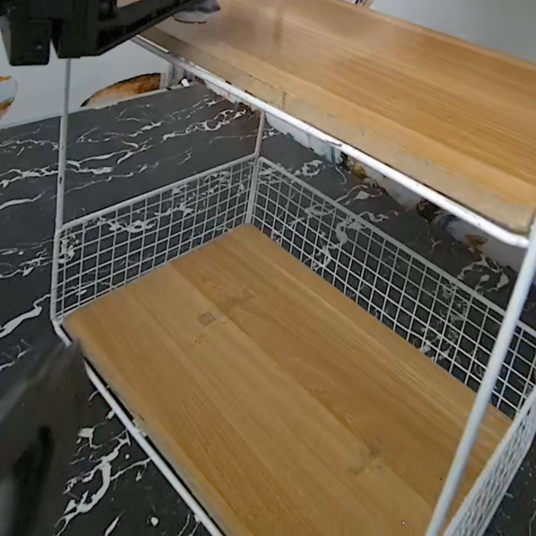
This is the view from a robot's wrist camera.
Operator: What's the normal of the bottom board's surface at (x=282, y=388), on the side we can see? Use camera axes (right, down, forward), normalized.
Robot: x=0.12, y=-0.78, z=-0.62
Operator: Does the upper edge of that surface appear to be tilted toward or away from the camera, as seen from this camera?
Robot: Away
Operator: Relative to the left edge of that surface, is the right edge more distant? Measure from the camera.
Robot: Yes
